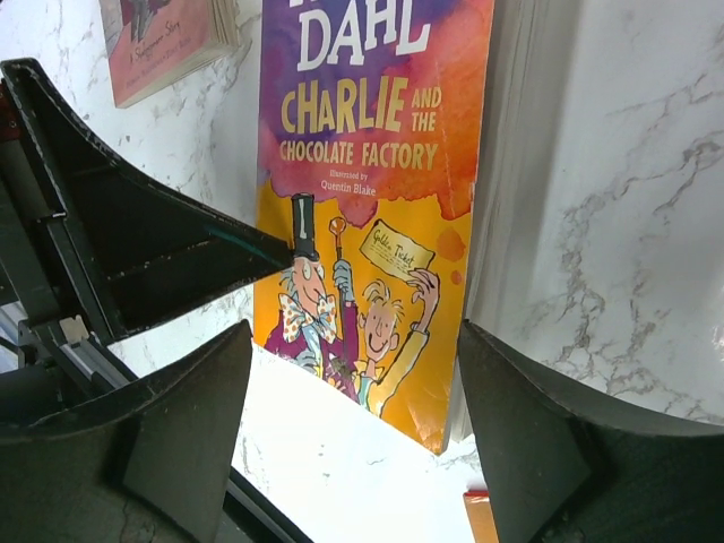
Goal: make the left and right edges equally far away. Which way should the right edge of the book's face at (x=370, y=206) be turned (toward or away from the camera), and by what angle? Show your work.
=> Normal (right, down, forward): (-0.70, 0.11, -0.71)
Result: turn it 43 degrees away from the camera
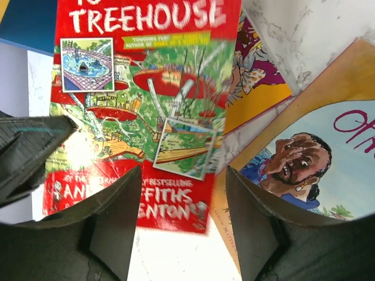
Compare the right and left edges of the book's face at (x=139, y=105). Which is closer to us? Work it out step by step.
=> Normal (right, down, forward): (-0.08, 0.08, -0.99)
Result: right
